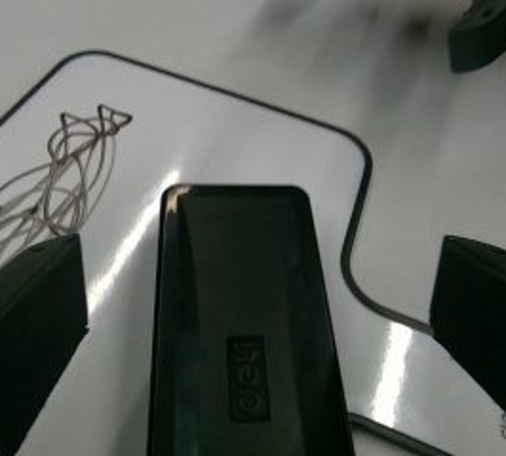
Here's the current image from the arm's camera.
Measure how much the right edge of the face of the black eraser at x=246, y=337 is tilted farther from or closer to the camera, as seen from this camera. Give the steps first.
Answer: Normal (right, down, forward): [0.13, -0.53, -0.84]
Result: 7° farther from the camera.
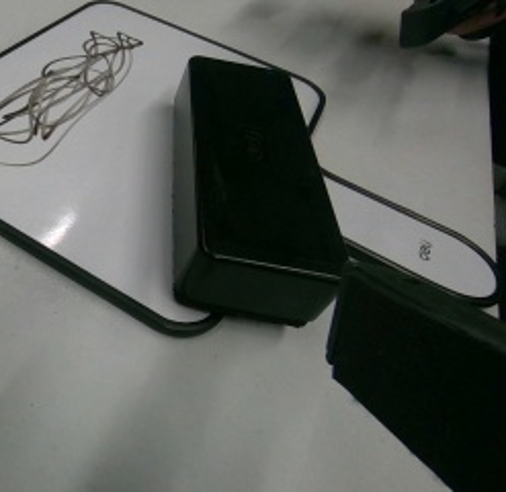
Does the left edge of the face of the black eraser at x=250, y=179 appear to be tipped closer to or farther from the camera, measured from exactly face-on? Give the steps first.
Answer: Normal (right, down, forward): [0.41, -0.62, -0.67]
Result: Closer to the camera.
